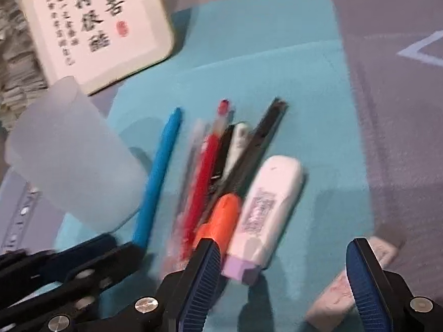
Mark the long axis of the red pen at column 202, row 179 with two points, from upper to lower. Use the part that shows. column 226, row 100 and column 182, row 259
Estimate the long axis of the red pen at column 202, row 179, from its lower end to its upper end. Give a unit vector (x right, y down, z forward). x=0.20, y=-0.80, z=0.57
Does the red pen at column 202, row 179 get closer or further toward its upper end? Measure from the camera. Further.
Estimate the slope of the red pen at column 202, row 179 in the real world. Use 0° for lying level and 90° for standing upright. 1°.
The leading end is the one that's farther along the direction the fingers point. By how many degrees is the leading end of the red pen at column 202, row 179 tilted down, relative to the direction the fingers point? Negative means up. -38
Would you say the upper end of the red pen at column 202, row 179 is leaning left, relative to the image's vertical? No.
